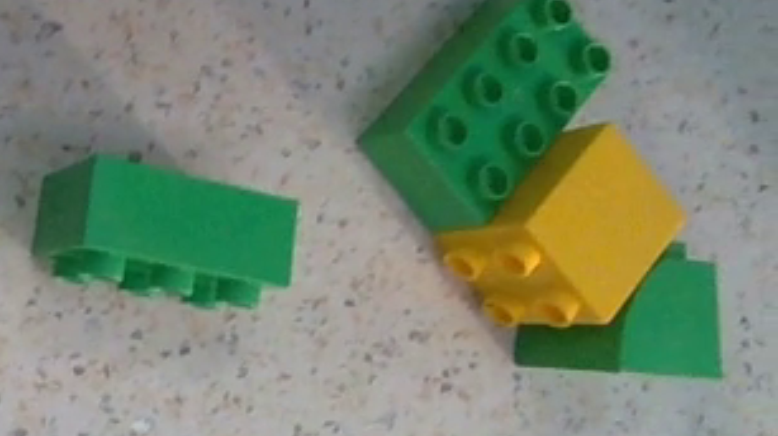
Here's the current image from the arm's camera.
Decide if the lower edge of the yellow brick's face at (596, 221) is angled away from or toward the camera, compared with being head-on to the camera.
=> Toward.
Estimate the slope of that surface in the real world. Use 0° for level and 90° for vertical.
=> 1°.
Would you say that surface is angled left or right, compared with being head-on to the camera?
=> Right.
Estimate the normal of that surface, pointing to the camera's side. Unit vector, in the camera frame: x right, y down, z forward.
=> (0.60, -0.12, -0.79)
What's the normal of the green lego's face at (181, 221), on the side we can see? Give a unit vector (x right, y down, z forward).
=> (0.61, -0.11, -0.79)
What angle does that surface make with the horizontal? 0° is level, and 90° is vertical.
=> 1°.
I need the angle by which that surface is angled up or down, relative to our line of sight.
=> Up by 7°.
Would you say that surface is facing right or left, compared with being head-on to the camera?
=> Right.
